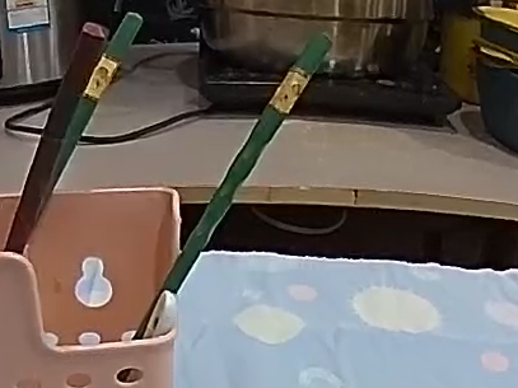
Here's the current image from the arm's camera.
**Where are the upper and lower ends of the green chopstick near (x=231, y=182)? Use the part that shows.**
(x=325, y=33) and (x=141, y=336)

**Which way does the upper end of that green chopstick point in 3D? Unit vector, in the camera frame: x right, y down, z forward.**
(0.51, -0.86, 0.05)

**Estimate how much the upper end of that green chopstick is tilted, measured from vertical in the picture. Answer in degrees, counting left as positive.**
-31

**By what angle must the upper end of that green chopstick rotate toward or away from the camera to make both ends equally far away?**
turn it 3 degrees toward the camera

